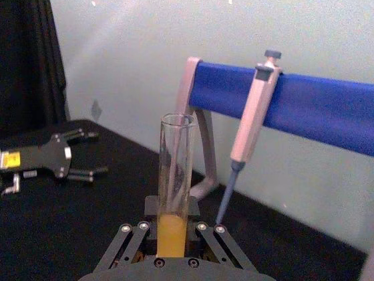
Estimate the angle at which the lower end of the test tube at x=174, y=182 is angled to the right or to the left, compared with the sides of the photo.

To the left by 3 deg

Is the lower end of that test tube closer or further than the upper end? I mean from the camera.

Further

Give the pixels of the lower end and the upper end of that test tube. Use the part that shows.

x=170, y=257 and x=178, y=113

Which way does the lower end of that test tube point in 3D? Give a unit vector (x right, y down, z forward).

[-0.06, 0.91, 0.41]

